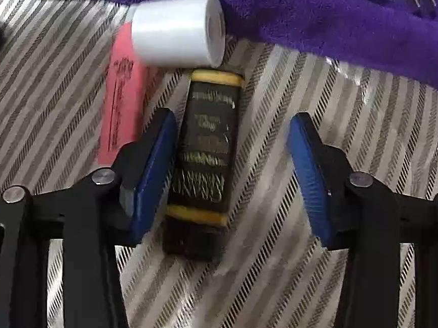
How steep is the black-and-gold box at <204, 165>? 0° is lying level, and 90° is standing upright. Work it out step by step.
Ends: lower <192, 260>; upper <218, 68>
Axis, upper to lower (right, down, forward): x=-0.12, y=0.99, z=-0.12
Up: x=-0.01, y=-0.12, z=-0.99
Result: 0 deg
